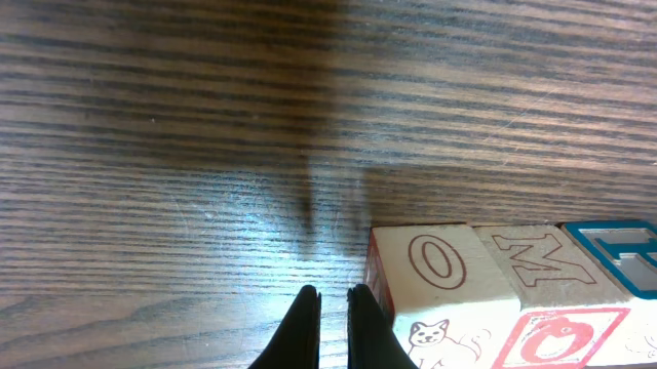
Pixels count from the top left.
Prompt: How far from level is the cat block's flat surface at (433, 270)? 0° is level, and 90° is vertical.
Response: 89°

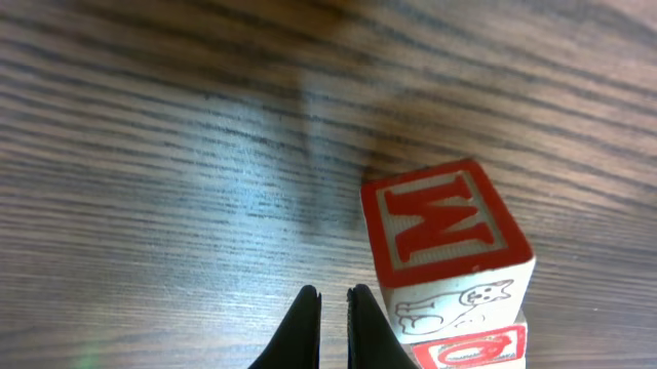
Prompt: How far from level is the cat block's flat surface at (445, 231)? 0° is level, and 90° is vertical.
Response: 90°

